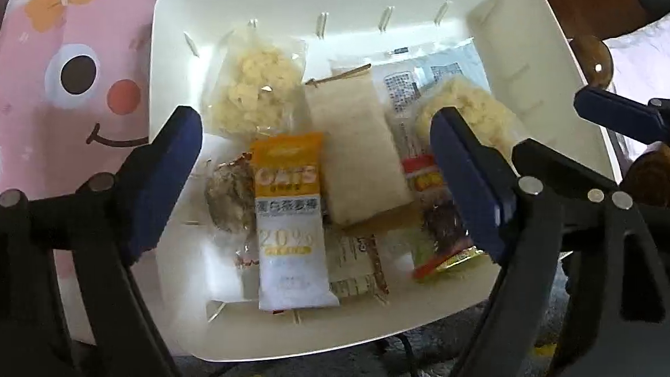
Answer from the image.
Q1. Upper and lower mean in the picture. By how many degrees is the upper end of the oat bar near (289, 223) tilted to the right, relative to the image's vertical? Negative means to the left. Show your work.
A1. Ends: upper (287, 132); lower (292, 311)
Result: -2

